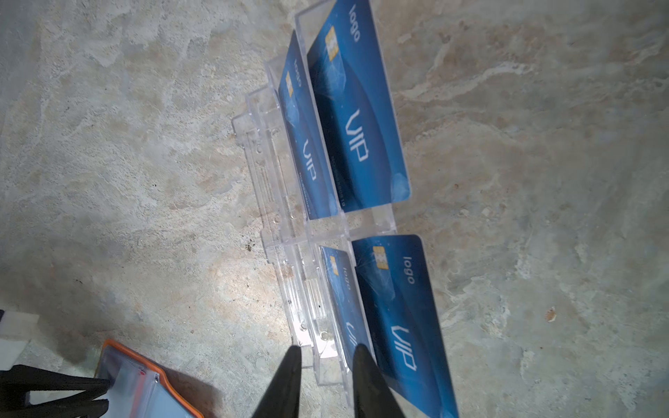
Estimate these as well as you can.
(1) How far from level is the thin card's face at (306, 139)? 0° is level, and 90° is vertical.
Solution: 58°
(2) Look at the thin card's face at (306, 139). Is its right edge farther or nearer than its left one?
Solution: nearer
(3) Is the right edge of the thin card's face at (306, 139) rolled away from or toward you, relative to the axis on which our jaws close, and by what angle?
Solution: 64° toward
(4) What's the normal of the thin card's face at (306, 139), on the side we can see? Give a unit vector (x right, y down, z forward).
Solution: (-0.88, 0.24, -0.42)
